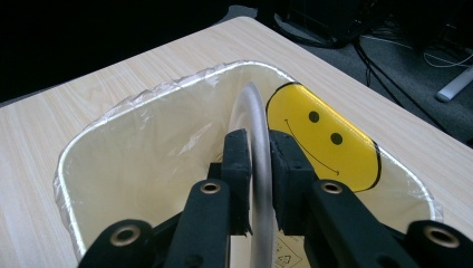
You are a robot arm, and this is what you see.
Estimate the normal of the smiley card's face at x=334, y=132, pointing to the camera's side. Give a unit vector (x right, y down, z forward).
(-0.70, 0.18, -0.69)
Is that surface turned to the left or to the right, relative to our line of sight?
left
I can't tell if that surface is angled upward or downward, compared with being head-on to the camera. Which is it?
down
